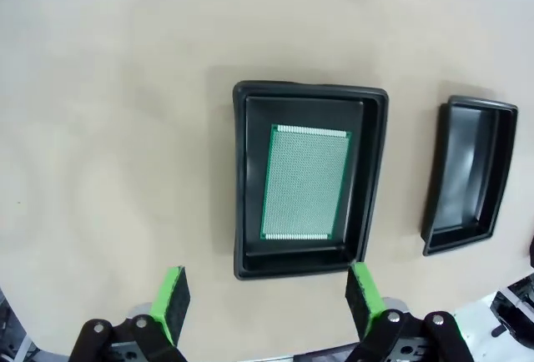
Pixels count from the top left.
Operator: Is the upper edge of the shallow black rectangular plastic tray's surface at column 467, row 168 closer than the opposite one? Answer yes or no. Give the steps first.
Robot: Normal (right, down, forward): x=0.14, y=0.34, z=-0.93
Result: yes
